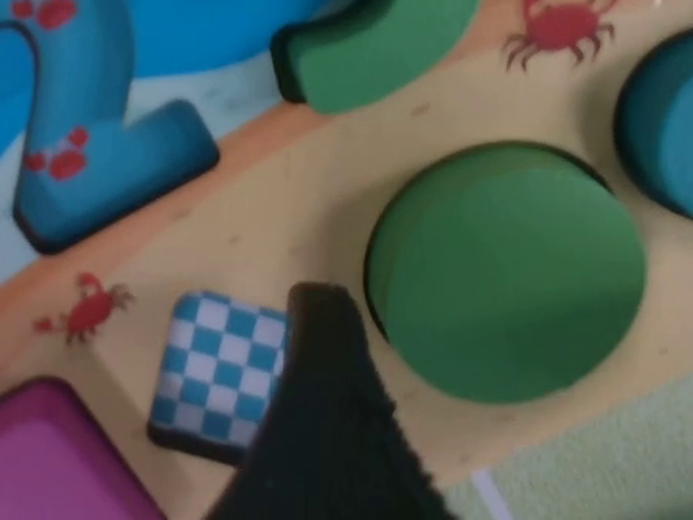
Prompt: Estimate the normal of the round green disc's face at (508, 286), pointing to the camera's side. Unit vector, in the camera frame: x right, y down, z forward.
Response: (0.15, 0.42, -0.90)

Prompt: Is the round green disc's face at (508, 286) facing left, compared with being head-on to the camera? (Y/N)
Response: N

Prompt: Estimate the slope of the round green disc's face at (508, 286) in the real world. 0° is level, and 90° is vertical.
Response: 4 degrees

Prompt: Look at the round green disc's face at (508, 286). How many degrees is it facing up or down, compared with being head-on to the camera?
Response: 27 degrees down

